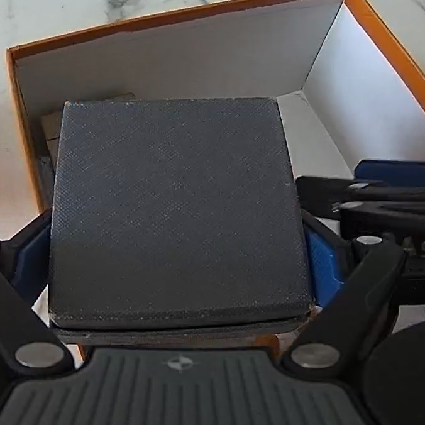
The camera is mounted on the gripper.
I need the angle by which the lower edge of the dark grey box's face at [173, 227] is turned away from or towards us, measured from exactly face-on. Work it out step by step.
Normal (right, down, forward): [0.07, -0.29, -0.95]
Result: 15° towards us.
